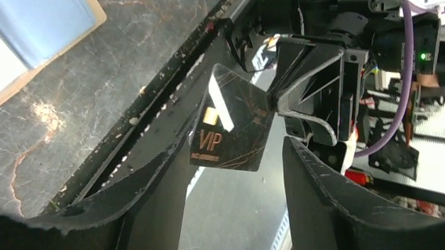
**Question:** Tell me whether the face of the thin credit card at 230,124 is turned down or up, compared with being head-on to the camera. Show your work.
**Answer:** Normal (right, down, forward): [0.80, 0.17, -0.58]
Result: Down

